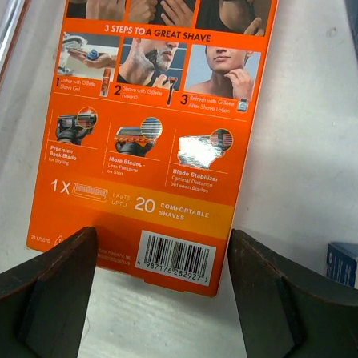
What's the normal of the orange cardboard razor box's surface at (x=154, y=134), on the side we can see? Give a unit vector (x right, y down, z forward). (-0.16, -0.02, -0.99)
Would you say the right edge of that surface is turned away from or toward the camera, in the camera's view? toward
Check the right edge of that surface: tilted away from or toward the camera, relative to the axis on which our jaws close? toward
